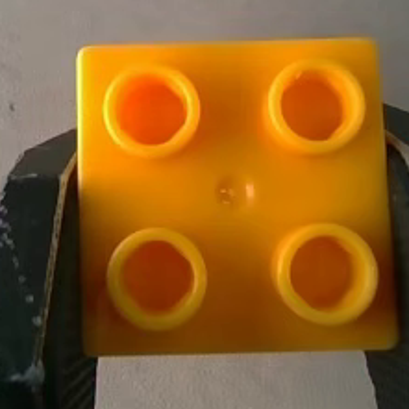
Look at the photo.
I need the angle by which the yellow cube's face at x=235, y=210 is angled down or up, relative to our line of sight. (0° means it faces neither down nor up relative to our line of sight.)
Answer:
3° up
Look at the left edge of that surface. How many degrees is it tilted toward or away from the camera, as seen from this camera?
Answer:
3° toward
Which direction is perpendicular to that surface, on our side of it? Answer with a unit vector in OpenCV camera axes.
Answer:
x=0.00, y=-0.06, z=-1.00
